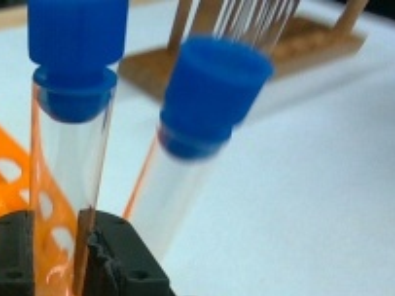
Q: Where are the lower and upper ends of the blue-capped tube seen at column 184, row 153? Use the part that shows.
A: column 137, row 248 and column 238, row 43
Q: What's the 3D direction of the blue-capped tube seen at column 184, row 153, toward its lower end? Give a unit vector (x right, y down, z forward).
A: x=-0.32, y=0.70, z=0.63
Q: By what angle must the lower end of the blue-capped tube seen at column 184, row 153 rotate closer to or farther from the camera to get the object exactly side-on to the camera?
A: Turn it 43 deg closer to the camera.
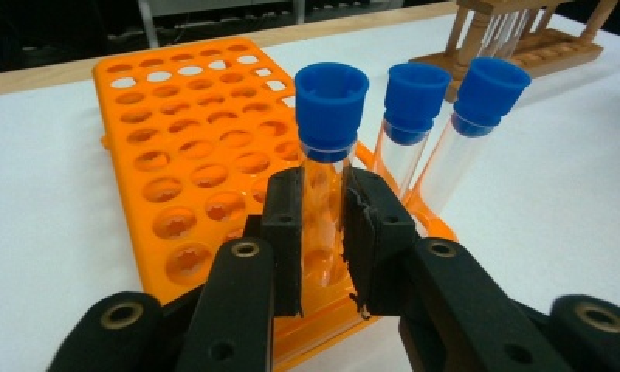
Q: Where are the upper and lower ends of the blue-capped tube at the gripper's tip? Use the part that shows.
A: column 332, row 62 and column 320, row 285
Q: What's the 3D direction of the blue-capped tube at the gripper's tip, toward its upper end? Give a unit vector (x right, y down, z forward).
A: x=0.02, y=-0.80, z=-0.60
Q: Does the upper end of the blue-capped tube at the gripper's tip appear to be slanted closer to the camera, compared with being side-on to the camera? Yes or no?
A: Yes.
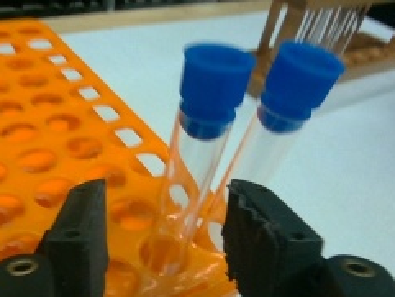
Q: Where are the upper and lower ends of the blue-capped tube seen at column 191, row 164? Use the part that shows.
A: column 224, row 45 and column 160, row 274
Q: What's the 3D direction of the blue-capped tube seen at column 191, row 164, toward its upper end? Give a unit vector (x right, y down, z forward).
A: x=0.20, y=-0.75, z=-0.63
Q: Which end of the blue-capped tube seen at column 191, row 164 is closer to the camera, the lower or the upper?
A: Upper.
